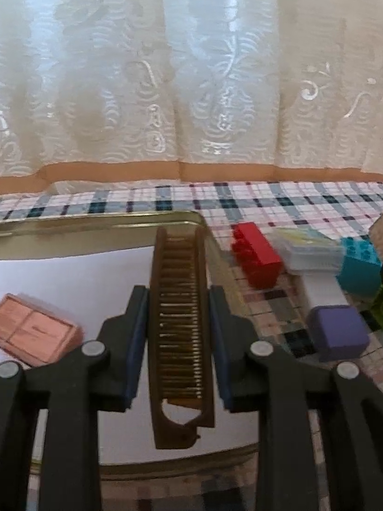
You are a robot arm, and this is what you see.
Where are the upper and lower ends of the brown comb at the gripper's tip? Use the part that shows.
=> <174, 227> and <185, 448>
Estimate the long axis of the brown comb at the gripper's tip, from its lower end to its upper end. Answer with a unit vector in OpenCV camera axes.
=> x=-0.07, y=-0.82, z=0.56
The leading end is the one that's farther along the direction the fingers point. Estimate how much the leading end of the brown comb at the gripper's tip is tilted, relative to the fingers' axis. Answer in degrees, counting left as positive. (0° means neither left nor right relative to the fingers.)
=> 3
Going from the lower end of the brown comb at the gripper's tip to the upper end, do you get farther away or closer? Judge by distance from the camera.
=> Farther away
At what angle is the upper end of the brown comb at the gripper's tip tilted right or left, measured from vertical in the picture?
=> 3° left
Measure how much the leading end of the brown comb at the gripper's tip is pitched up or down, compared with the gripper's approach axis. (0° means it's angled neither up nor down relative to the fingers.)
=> 34° up
